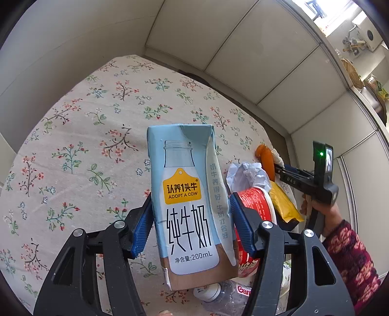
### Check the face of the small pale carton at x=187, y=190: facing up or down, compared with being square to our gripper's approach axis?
Up

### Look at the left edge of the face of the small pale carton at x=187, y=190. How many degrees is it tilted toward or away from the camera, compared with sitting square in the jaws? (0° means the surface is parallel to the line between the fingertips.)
Toward by 13°

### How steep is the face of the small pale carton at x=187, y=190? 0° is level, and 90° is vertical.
16°

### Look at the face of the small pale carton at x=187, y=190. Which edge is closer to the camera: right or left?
Left

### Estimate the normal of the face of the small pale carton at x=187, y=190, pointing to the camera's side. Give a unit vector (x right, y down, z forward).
[0.23, -0.26, -0.94]

